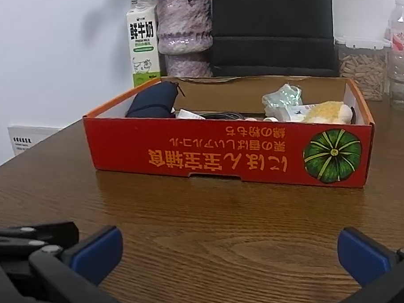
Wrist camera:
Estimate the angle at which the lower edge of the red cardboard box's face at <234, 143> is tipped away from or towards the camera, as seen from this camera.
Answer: Away from the camera by 26 degrees
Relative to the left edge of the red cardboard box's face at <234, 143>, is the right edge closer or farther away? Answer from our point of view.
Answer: Closer
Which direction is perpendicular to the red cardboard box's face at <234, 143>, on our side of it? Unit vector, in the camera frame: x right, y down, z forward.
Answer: (-0.30, 0.45, -0.84)
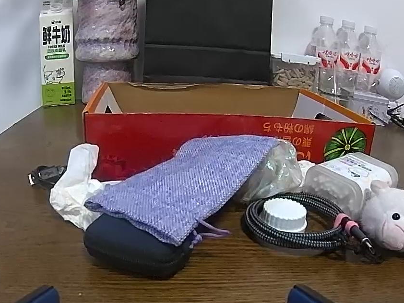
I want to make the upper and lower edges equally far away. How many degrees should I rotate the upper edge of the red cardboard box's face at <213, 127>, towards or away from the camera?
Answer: Turn it away from the camera by 18 degrees
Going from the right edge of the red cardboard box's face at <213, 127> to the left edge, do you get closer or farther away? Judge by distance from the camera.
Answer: Closer
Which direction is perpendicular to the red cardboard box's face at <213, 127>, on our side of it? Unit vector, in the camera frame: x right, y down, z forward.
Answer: (0.15, 0.36, -0.92)
